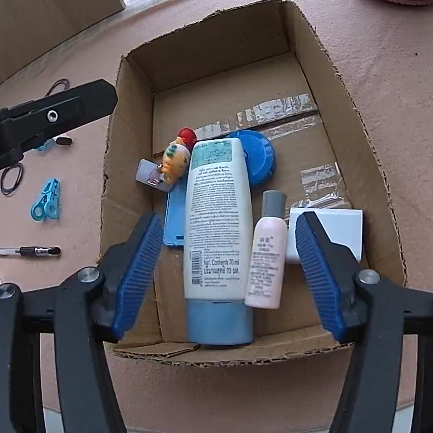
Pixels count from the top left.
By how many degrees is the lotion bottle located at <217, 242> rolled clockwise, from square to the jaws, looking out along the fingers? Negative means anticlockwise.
2

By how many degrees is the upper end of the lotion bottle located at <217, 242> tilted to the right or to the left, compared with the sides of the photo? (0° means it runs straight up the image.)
2 degrees to the right

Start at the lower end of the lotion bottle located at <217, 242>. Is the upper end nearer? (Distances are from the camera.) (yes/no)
no

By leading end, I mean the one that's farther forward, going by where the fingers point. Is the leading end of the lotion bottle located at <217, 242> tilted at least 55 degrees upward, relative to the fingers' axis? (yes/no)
no

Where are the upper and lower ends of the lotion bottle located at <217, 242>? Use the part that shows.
<221, 138> and <214, 345>

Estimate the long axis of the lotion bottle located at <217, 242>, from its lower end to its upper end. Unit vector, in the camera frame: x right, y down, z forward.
[0.04, -0.97, 0.25]

